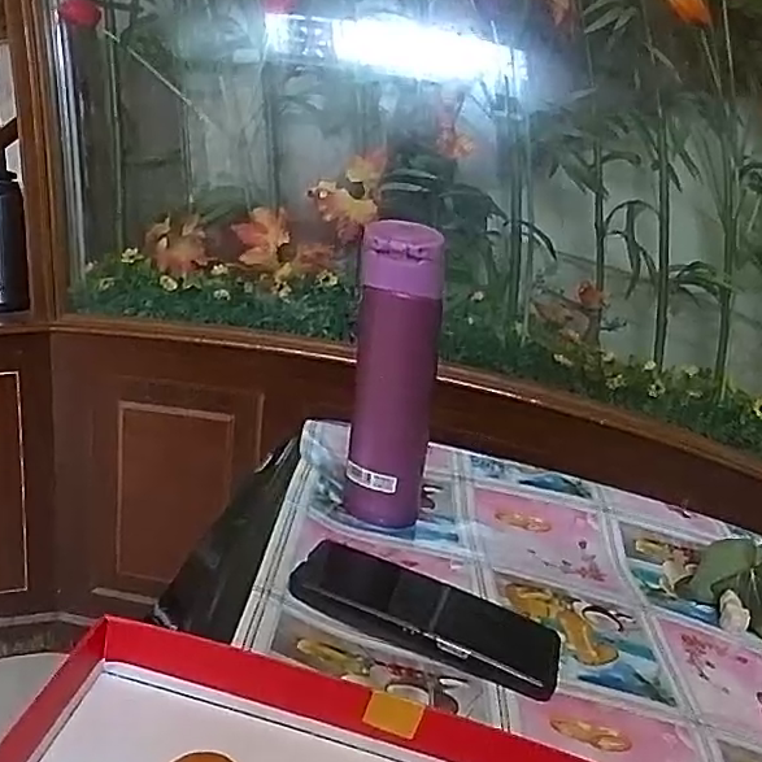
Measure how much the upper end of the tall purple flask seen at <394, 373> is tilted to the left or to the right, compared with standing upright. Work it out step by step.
Ends: upper <400, 220>; lower <377, 526>
Axis, lower to upper (right, down, forward): x=0.13, y=-0.98, z=-0.16
Up: x=0.20, y=-0.96, z=-0.18
Result: 4° left
